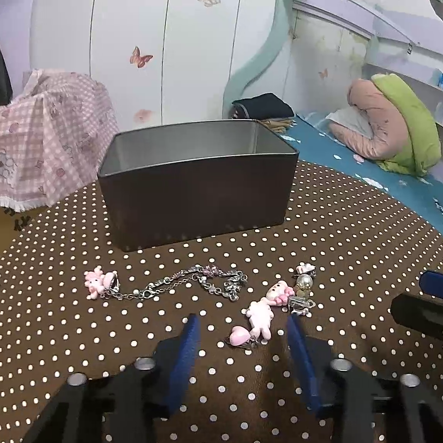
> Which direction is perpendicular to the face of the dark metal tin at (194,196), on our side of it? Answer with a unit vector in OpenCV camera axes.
[0.26, 0.62, -0.74]
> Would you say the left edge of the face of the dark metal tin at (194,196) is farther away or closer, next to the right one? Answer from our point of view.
closer
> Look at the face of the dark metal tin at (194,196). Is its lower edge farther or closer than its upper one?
farther
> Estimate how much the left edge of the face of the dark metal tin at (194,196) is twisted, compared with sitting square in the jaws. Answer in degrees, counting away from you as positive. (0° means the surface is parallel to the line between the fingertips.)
-19
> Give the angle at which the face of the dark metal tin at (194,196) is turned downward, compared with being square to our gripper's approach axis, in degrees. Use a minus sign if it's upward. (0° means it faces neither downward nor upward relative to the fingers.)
34
